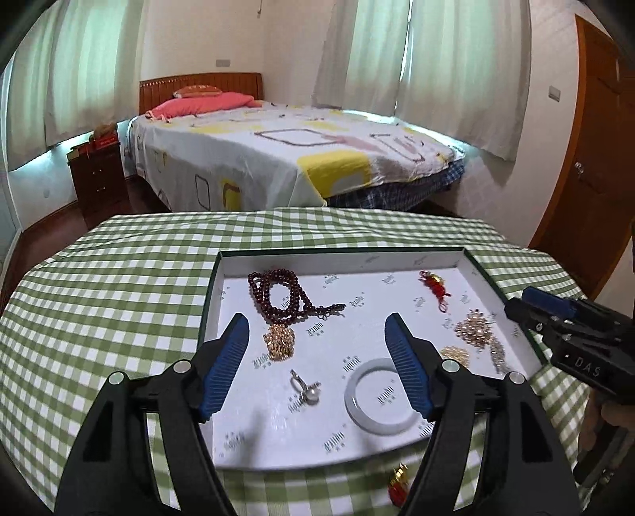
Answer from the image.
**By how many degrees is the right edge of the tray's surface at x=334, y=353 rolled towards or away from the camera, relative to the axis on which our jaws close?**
away from the camera by 5°

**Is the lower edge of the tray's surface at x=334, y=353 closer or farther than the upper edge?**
closer

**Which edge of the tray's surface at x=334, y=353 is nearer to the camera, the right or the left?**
the left edge

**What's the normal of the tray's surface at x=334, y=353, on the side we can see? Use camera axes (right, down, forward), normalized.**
[0.10, -0.78, -0.62]

